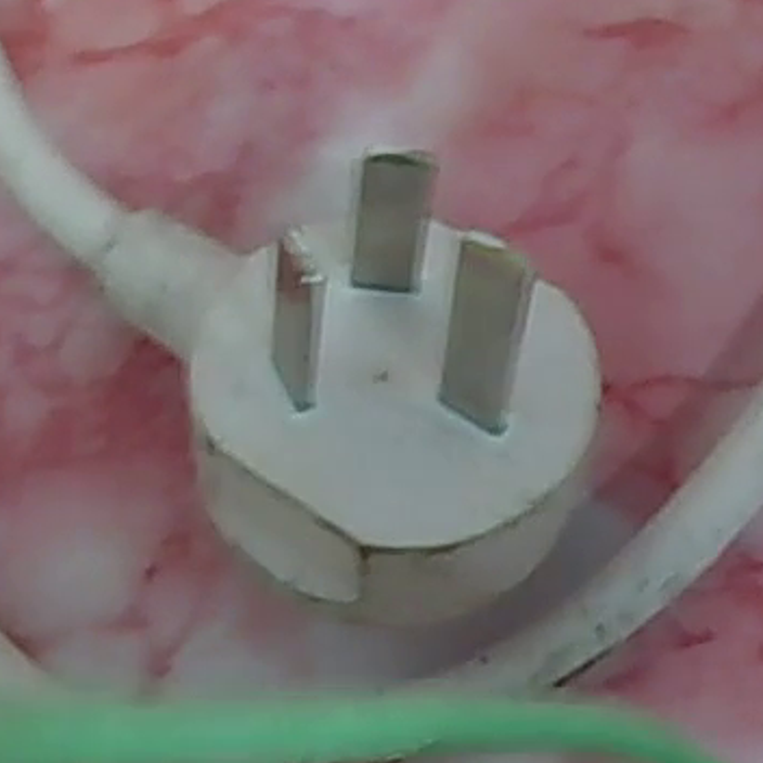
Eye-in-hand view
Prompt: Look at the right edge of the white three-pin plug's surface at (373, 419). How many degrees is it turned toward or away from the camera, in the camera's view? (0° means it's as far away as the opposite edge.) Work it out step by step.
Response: Normal (right, down, forward): [0.05, -0.51, -0.86]
Result: Away by 3°

